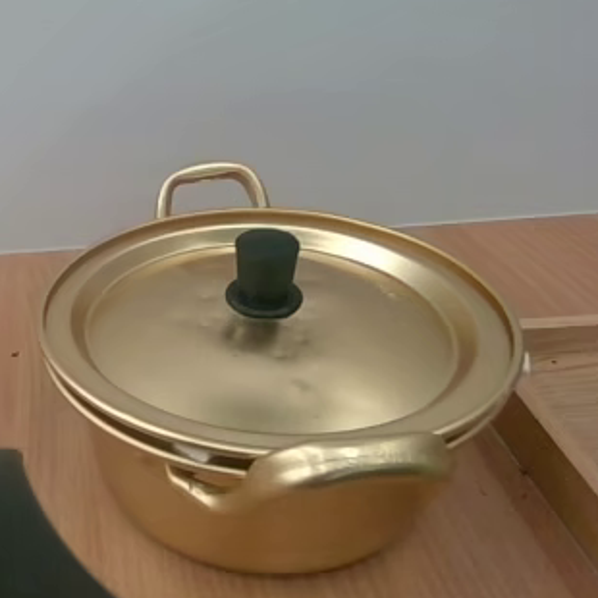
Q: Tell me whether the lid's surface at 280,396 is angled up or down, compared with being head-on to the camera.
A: Up
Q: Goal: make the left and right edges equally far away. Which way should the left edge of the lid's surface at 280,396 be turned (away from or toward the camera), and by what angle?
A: Turn it 6° away from the camera
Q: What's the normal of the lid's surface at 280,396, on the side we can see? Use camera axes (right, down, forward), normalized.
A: [0.06, -0.87, -0.49]
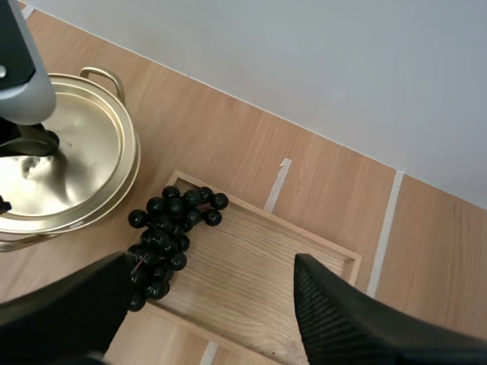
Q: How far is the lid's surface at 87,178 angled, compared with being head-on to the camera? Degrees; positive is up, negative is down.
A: 17
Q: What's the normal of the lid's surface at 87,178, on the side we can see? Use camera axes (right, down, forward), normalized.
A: [0.19, -0.28, -0.94]
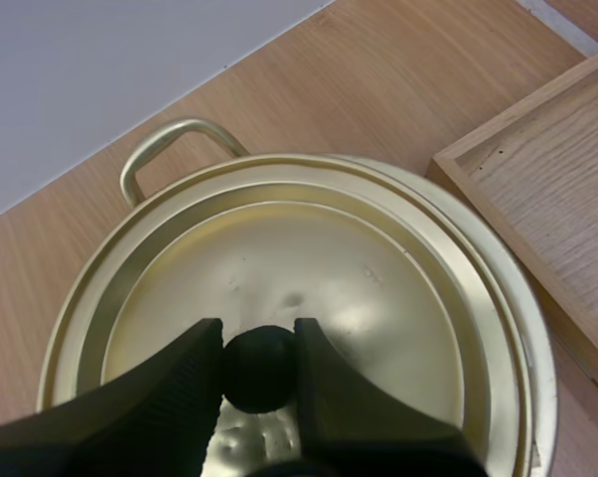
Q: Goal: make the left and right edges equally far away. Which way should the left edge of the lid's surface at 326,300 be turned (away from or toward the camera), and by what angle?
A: Turn it 3° toward the camera
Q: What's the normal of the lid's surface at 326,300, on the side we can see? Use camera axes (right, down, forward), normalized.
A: [-0.12, -0.35, -0.93]
